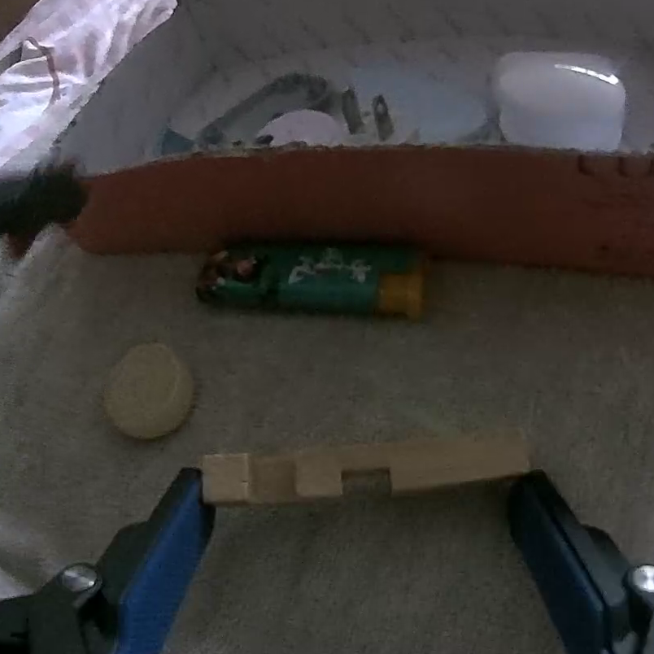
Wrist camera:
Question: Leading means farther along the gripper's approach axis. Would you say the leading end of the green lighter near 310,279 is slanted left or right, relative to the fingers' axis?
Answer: Left.

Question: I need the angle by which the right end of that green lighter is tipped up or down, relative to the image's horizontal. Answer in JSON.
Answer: {"direction": "down", "degrees": 1}

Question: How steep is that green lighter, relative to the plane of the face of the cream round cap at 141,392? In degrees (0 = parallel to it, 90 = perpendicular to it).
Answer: 2 degrees.

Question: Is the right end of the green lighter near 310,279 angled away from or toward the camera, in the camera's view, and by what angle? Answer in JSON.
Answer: {"direction": "toward", "degrees": 25}

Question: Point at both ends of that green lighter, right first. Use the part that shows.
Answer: 424,282 and 196,279

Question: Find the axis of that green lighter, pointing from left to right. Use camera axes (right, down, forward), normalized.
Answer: x=0.93, y=0.05, z=-0.37

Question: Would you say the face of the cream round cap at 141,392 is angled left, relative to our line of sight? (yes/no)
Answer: Yes.

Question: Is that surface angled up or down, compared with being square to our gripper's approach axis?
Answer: Up.

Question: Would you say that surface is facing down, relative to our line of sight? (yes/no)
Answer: No.

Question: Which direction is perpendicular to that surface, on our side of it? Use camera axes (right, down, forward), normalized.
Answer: x=-0.27, y=-0.49, z=-0.83

